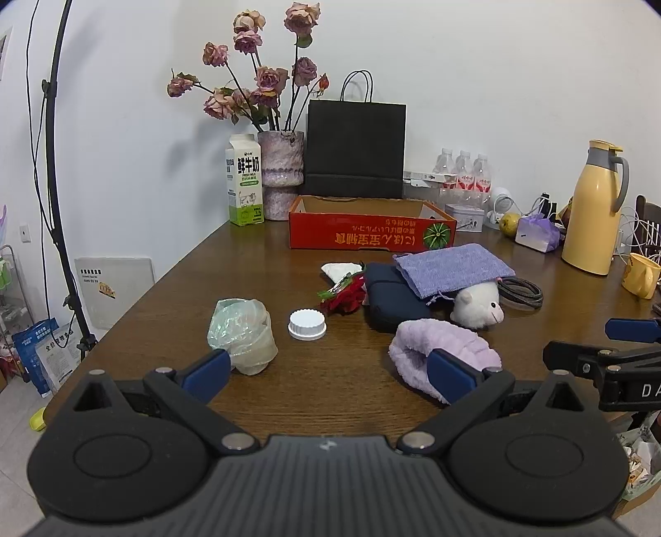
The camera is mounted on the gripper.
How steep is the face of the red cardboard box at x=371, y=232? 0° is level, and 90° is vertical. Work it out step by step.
Normal (right, down, forward): x=0.00, y=0.41, z=-0.91
Up: x=0.03, y=-0.93, z=-0.38
Result: 88°.
